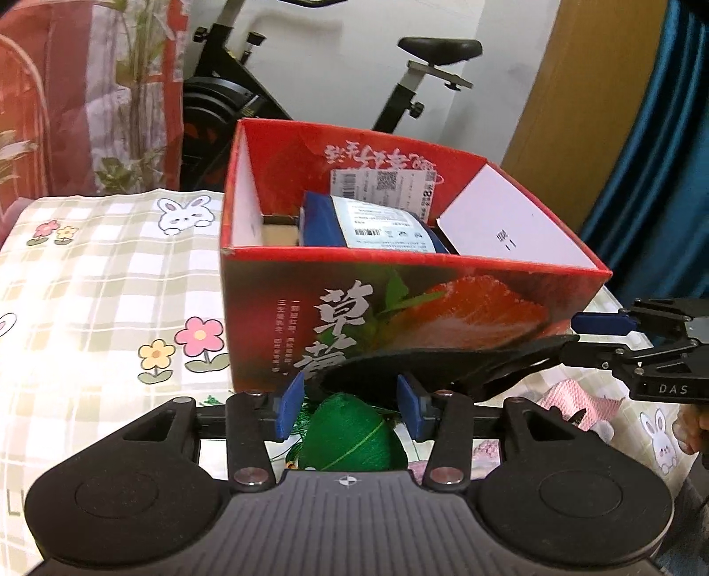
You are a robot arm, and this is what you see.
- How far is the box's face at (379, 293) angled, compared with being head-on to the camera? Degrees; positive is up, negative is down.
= -45
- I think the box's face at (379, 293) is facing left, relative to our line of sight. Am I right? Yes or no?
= No.
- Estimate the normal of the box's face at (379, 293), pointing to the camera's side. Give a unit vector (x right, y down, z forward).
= x=0.24, y=0.67, z=-0.70
